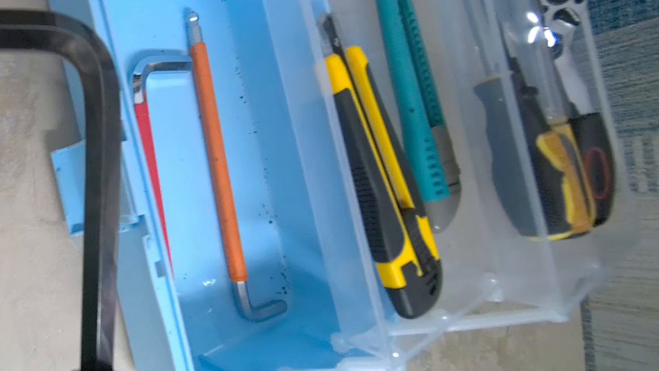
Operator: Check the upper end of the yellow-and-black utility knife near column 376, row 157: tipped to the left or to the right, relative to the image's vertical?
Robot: To the left.
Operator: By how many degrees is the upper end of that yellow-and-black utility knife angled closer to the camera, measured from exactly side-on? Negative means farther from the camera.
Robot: 8
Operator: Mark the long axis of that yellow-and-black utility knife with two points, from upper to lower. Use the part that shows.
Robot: column 327, row 14 and column 430, row 317
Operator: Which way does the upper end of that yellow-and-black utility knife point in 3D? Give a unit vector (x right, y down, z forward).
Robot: [-0.29, -0.95, -0.15]
